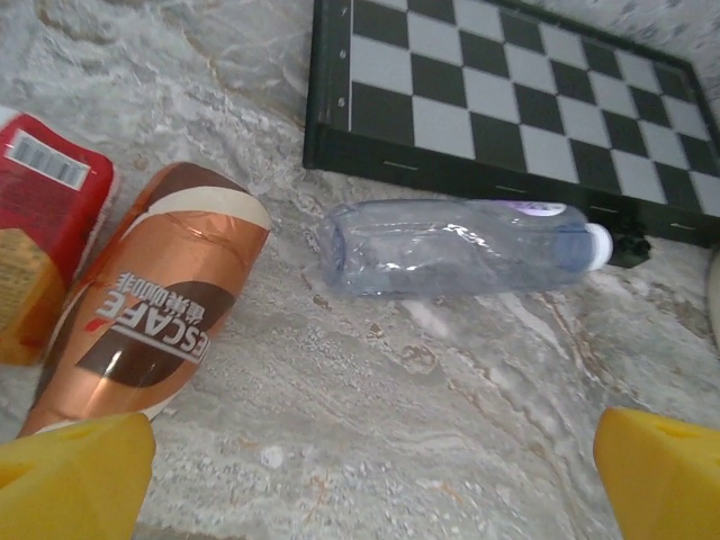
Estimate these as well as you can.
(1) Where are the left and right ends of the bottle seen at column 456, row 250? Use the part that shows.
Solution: column 319, row 253 and column 611, row 247
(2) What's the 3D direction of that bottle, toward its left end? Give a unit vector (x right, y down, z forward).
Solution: x=-0.95, y=0.03, z=-0.31
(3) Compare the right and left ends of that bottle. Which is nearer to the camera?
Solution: The left end.
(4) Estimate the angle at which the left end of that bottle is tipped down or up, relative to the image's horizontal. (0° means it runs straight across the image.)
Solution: 1° down.
